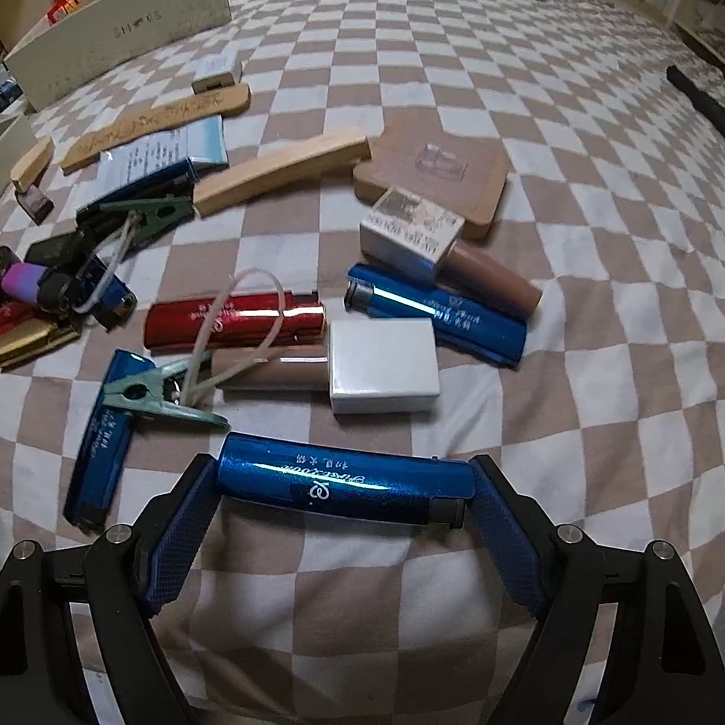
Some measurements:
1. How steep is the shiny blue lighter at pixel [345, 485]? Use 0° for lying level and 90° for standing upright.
1°
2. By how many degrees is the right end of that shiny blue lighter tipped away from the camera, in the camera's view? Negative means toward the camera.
0
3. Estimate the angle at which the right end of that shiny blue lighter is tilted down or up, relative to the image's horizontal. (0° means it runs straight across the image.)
down by 6°
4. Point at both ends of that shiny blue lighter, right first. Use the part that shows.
[474, 493] and [216, 466]
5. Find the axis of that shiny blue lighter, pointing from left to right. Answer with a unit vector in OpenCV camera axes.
(0.99, 0.10, 0.02)
